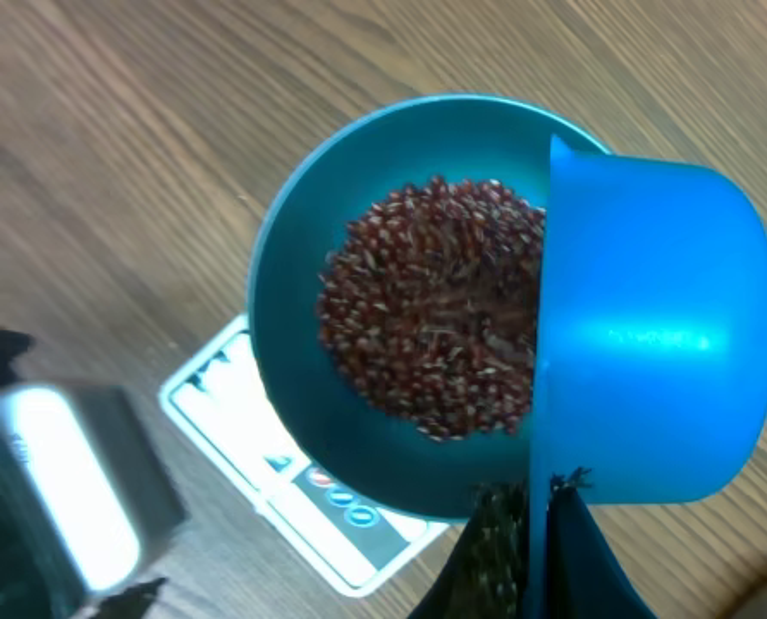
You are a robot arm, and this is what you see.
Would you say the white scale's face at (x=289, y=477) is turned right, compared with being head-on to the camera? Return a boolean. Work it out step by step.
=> Normal (right, down, forward): x=-0.24, y=0.06, z=-0.97
Result: False
